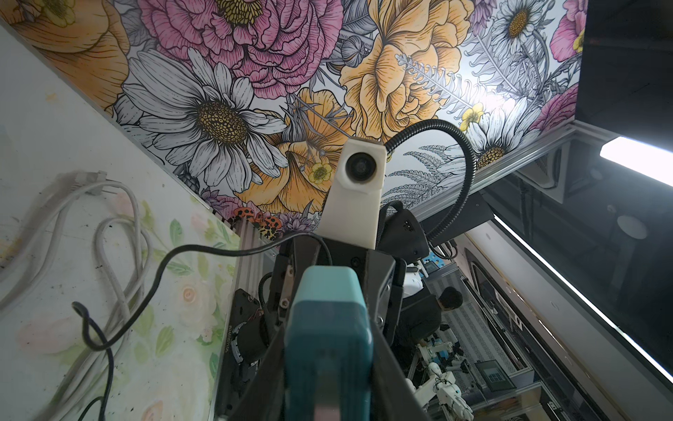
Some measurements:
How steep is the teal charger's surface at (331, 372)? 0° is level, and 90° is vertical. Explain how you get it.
Normal (right, down, forward): x=0.03, y=0.21, z=-0.98
Up: x=0.86, y=-0.48, z=-0.16
Result: 85°
